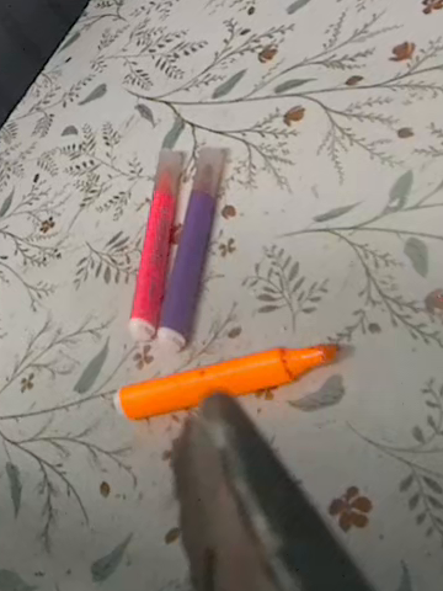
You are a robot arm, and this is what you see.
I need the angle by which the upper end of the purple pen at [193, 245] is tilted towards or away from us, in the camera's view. Away by 38°
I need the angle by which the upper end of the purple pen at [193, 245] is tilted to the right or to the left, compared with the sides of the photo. Right by 12°
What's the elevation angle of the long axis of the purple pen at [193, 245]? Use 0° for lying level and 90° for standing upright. 1°
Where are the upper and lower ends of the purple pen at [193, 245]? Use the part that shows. [215, 146] and [170, 349]
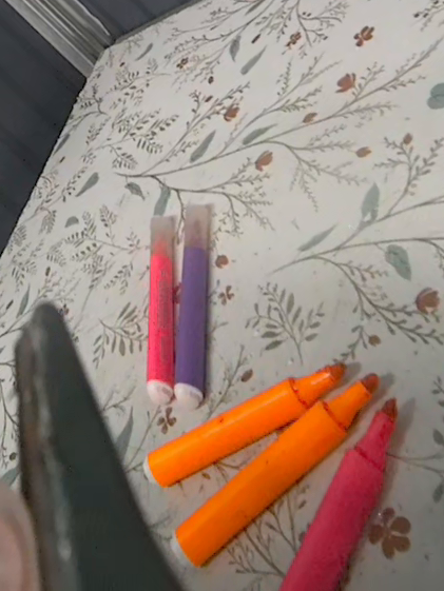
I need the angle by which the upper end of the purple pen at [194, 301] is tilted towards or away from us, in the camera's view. Away by 40°
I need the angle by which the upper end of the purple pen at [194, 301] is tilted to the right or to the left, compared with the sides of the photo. Right by 3°
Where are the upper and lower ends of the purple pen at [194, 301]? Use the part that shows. [198, 203] and [188, 409]
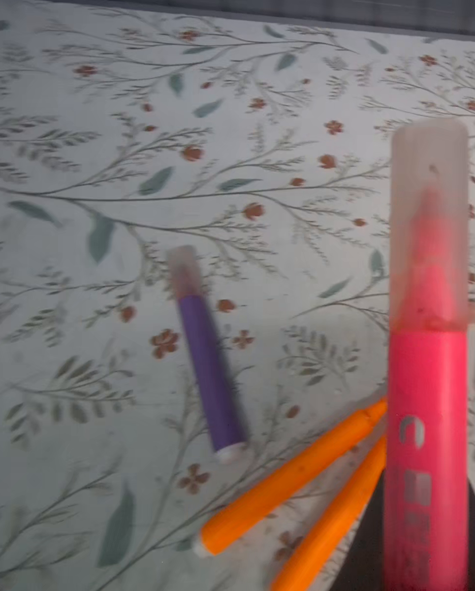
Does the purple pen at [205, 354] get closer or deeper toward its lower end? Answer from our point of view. Closer
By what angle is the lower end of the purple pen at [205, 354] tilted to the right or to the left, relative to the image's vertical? Right by 15°
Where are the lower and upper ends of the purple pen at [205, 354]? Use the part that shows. [233, 461] and [177, 247]
